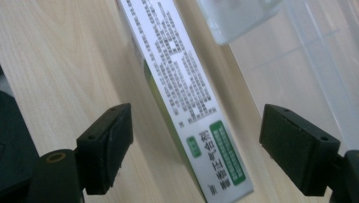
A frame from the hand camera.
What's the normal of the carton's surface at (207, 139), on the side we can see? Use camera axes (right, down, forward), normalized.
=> x=0.17, y=0.01, z=-0.98
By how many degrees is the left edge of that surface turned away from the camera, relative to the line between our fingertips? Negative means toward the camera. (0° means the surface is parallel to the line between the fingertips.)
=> -9
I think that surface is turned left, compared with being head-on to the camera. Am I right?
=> nope
